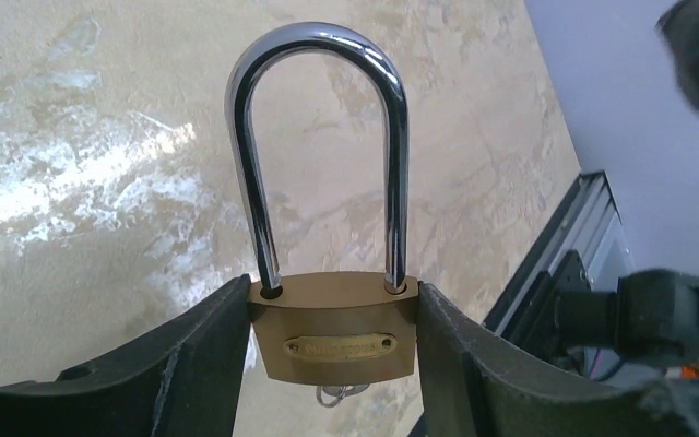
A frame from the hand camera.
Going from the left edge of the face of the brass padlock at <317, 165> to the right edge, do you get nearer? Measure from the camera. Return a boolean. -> False
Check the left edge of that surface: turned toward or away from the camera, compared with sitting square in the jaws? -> Toward
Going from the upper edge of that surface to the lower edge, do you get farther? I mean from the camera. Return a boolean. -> False
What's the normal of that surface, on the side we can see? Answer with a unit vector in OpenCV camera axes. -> x=0.65, y=-0.12, z=-0.75
